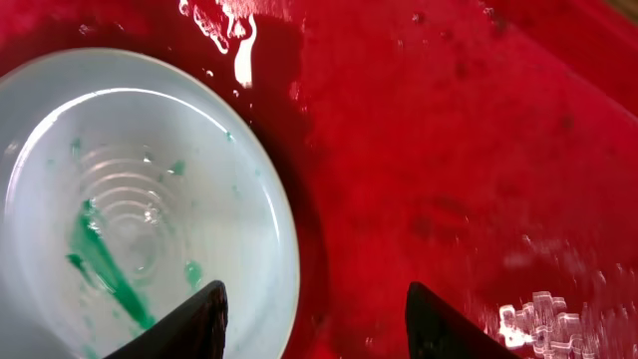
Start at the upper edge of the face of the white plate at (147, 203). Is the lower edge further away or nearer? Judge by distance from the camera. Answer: Further away
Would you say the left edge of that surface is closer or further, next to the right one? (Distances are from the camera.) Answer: Further
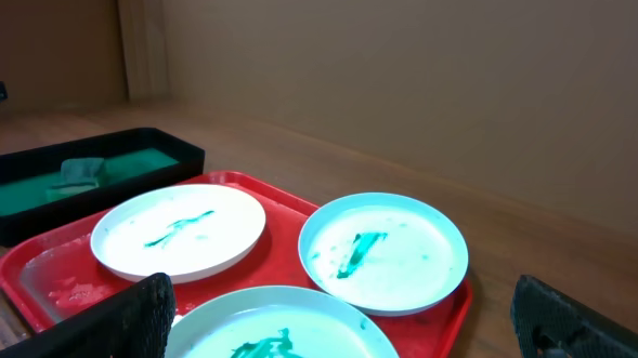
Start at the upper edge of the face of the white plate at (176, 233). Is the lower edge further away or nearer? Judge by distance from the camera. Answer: Nearer
